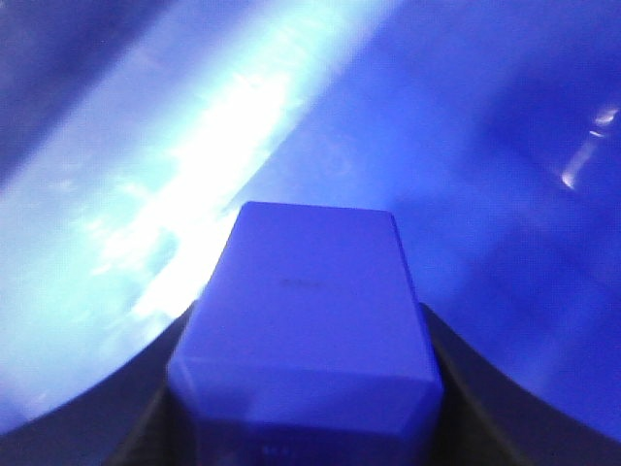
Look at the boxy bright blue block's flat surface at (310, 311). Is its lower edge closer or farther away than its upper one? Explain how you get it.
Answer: Normal (right, down, forward): x=0.05, y=-0.88, z=-0.48
Result: Closer
